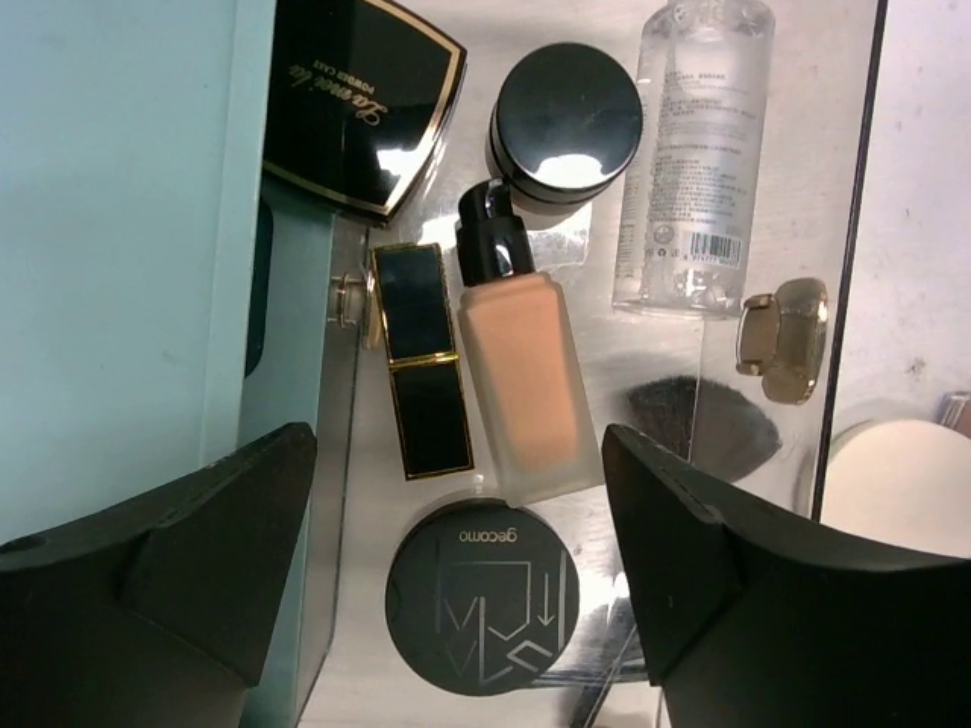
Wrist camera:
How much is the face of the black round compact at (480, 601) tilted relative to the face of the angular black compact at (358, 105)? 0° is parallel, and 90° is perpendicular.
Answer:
3 degrees.
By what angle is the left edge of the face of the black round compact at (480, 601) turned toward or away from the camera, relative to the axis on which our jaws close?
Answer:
4 degrees toward.
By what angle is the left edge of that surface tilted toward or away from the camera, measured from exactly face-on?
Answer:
3 degrees toward.
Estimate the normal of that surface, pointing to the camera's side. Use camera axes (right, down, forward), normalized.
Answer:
(0.06, 0.01, -1.00)
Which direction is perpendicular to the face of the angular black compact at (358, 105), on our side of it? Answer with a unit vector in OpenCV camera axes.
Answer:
(0.10, 0.04, -0.99)
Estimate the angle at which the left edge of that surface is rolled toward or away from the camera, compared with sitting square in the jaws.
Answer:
7 degrees toward.
